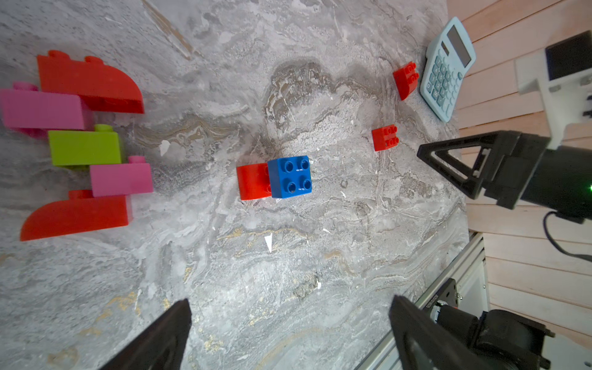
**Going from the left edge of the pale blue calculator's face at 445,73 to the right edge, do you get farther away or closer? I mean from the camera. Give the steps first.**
Normal (right, down, forward): [0.49, 0.12, -0.86]
Result: Farther away

